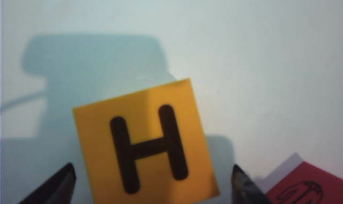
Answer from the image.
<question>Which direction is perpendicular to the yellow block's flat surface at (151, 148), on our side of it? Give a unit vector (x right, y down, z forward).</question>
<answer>x=0.06, y=0.04, z=-1.00</answer>
